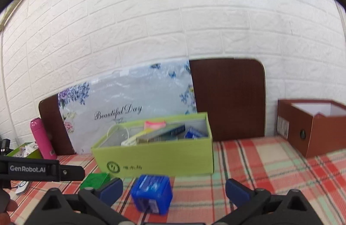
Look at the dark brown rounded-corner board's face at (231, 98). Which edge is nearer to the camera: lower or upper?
the upper edge
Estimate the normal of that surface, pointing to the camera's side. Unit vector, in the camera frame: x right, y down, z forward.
[-0.12, 0.23, -0.97]
